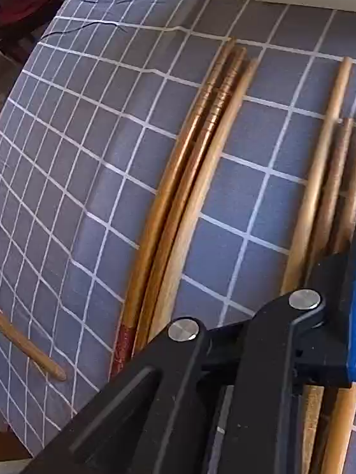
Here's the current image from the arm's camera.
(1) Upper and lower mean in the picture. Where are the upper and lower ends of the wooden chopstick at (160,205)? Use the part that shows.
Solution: (231,38) and (118,378)
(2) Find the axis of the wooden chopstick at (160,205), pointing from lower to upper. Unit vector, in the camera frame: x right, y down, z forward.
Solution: (0.33, -0.94, -0.06)
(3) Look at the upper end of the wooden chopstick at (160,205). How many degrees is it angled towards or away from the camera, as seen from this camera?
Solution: 1 degree towards.
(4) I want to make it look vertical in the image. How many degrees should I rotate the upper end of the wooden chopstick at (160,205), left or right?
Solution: Turn it 18 degrees left.
